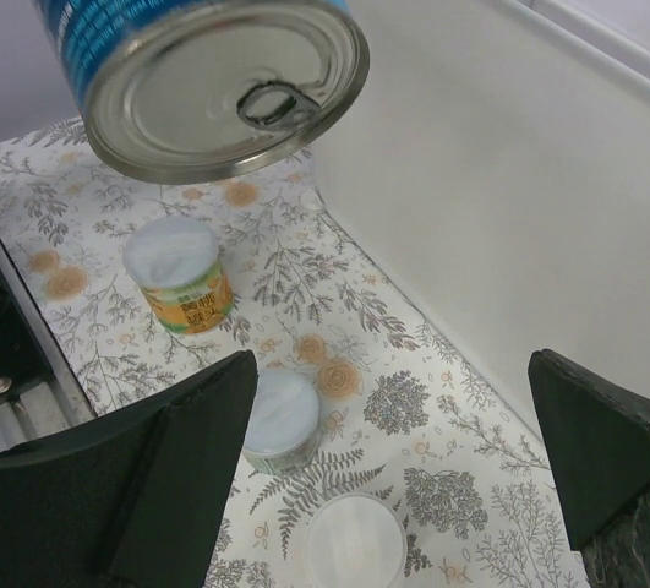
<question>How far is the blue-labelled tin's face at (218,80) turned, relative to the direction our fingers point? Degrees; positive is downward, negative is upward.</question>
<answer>24</answer>
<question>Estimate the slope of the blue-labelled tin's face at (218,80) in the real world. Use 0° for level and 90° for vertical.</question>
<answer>77 degrees</answer>
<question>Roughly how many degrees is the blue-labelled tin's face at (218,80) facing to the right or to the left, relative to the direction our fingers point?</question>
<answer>right by 28 degrees</answer>
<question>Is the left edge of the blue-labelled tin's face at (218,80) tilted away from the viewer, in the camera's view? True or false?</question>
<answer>false</answer>
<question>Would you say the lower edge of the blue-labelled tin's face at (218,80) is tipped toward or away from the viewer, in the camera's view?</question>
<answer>away</answer>
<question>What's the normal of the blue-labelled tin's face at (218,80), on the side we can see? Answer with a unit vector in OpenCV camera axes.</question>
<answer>[0.40, 0.86, -0.32]</answer>
